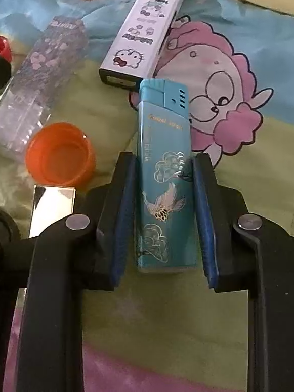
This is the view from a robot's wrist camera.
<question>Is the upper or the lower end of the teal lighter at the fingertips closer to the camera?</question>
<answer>lower</answer>
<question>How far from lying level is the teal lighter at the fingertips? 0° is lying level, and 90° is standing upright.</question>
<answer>3 degrees</answer>
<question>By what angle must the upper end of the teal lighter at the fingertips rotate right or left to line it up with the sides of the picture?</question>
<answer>turn it right by 2 degrees</answer>
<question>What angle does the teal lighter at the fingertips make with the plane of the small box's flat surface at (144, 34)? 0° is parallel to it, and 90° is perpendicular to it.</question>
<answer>2 degrees</answer>
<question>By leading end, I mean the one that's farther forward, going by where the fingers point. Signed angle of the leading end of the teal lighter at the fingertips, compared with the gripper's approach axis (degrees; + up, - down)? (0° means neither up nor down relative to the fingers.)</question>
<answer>43</answer>
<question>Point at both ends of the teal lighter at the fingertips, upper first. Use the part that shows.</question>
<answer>(162, 79) and (168, 272)</answer>
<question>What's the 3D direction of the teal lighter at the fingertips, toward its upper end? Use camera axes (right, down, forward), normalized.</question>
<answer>x=-0.01, y=-0.98, z=0.20</answer>
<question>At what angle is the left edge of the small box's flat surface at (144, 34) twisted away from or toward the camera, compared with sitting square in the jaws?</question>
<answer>away by 2 degrees</answer>
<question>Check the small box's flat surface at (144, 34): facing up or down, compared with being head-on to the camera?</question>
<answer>up</answer>
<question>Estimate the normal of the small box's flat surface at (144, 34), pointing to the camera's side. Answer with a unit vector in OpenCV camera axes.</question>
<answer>x=-0.08, y=-0.23, z=-0.97</answer>
